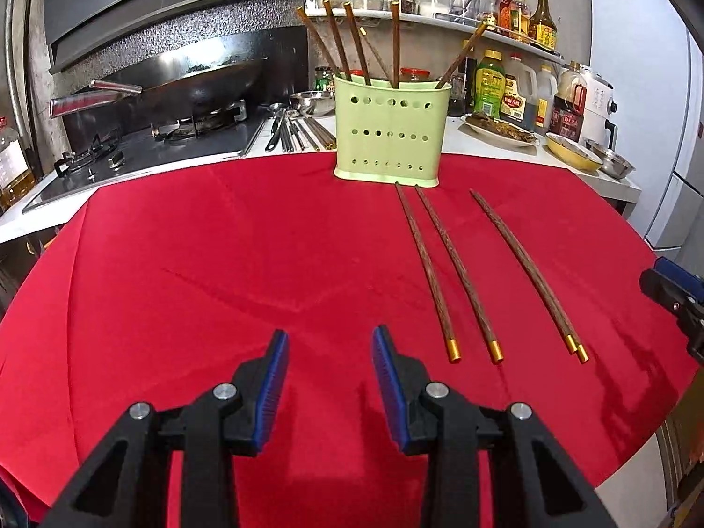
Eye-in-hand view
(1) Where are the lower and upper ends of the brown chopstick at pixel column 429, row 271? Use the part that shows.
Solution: column 456, row 362 and column 396, row 182
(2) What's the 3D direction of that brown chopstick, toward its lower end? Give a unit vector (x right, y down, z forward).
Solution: [0.05, 0.68, -0.74]
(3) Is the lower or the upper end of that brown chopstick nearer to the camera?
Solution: Lower.
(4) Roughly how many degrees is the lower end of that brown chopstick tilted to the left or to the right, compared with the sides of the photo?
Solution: 18 deg right.
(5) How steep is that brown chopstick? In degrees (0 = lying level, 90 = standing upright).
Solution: 1 deg.
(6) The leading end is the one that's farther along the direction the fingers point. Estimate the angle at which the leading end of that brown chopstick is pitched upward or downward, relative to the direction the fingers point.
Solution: 28 deg up.
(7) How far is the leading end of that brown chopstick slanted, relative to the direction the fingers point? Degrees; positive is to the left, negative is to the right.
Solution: -1
